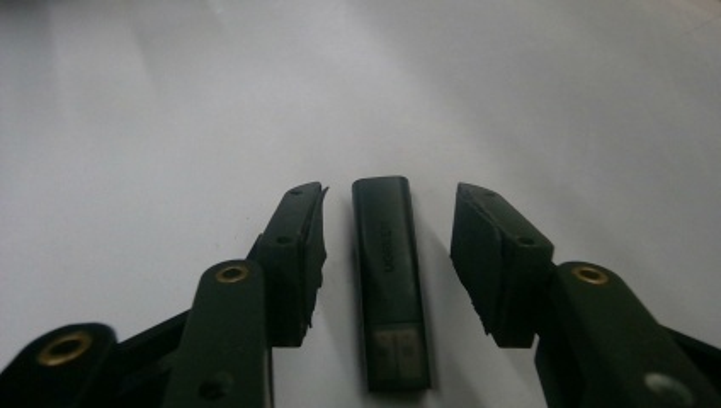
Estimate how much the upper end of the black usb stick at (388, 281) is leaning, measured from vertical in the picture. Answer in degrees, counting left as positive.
5
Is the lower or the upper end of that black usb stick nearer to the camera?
The lower end
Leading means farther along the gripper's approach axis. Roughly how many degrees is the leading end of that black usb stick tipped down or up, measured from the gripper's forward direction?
44 degrees up
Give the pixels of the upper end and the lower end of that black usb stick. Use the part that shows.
(378, 177) and (399, 397)
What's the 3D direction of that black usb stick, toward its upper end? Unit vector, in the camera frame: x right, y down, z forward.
x=-0.06, y=-0.88, z=0.47
